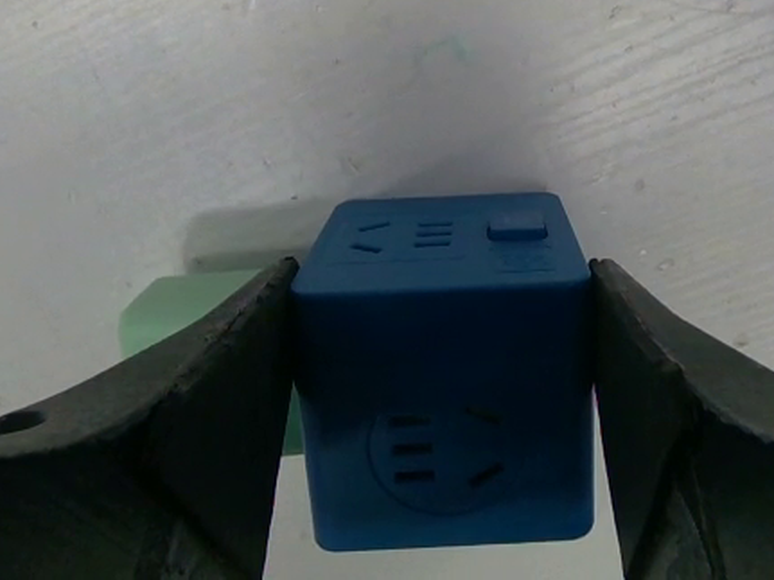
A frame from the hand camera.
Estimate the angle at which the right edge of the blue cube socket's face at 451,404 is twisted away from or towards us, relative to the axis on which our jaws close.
1 deg away from us.
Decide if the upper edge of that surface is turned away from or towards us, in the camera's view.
Towards us.
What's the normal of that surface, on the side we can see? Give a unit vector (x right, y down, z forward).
(-0.10, 0.37, -0.92)
